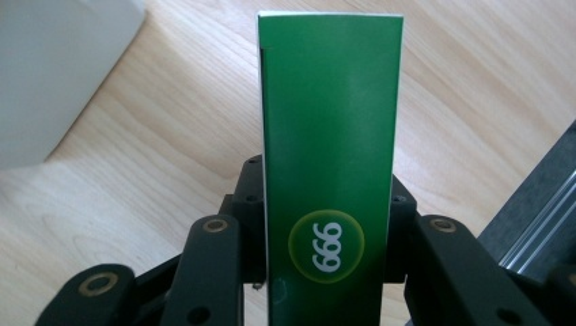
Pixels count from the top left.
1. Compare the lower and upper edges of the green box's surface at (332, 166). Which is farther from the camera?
The lower edge.
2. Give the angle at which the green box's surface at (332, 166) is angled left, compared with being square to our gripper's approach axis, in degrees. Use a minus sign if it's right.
0
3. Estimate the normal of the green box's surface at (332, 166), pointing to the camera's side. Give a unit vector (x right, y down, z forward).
[0.01, 0.25, -0.97]
